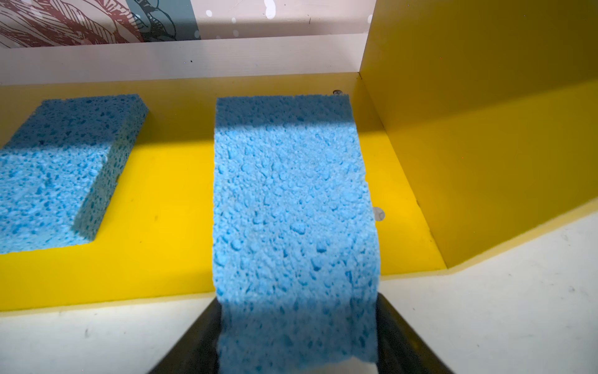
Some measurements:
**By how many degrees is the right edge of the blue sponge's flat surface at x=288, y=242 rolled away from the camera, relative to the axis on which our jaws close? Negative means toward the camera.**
2

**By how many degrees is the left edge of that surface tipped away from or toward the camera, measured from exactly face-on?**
0 deg.

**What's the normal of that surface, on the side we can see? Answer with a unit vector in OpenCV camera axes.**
(0.06, -0.32, -0.95)

